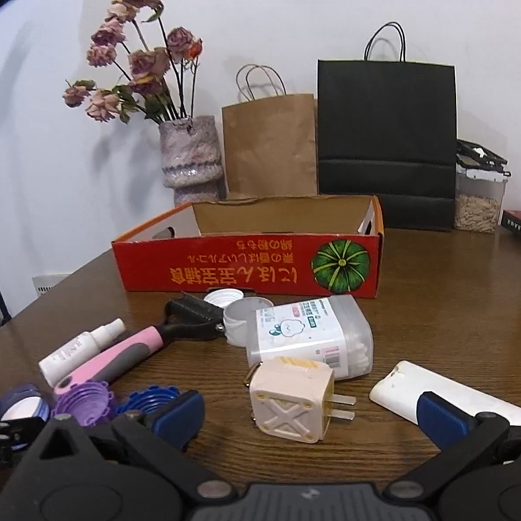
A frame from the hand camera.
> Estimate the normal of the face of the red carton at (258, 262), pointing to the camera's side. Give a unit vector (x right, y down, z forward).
[-0.28, 0.41, -0.87]
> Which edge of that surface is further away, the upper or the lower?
The lower edge
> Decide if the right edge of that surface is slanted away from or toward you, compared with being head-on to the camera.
Toward me
